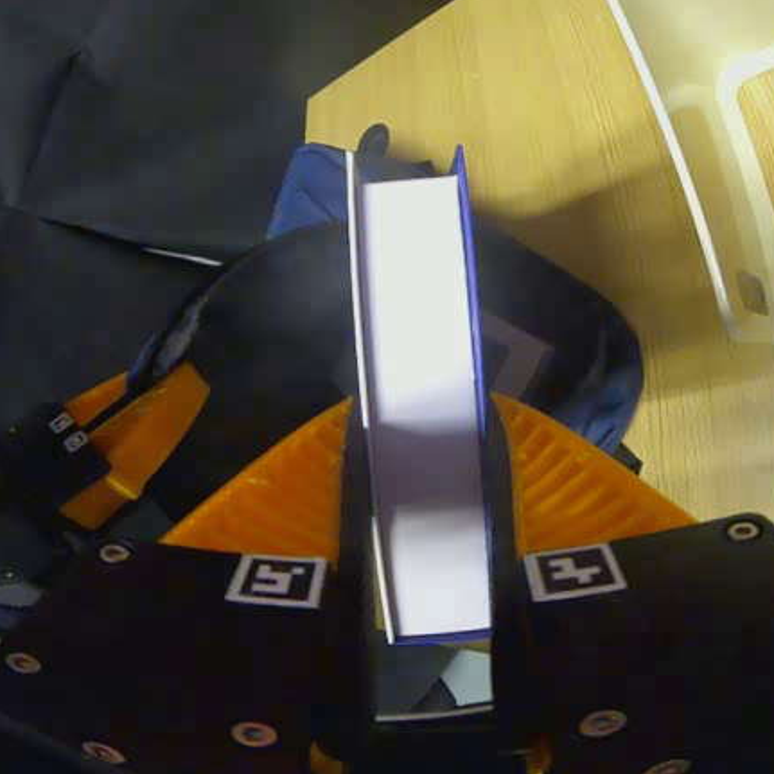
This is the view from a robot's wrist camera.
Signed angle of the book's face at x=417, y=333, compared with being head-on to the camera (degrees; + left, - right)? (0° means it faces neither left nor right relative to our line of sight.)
4
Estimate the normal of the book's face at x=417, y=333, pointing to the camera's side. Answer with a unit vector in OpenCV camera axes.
x=-0.11, y=0.08, z=-0.99
